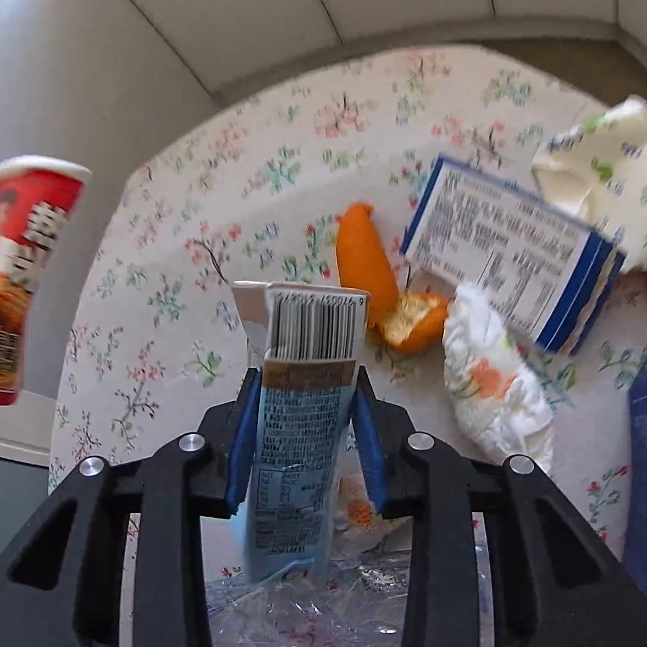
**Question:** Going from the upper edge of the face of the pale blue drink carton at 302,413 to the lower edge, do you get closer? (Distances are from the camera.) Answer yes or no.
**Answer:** No

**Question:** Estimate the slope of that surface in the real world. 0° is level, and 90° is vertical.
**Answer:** 50°

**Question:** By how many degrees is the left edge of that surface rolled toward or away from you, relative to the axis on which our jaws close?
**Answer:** Toward by 16°

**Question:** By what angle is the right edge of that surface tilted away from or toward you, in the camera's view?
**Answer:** Away by 17°

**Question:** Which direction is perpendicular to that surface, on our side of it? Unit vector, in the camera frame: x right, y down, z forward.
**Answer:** [0.33, 0.17, -0.93]

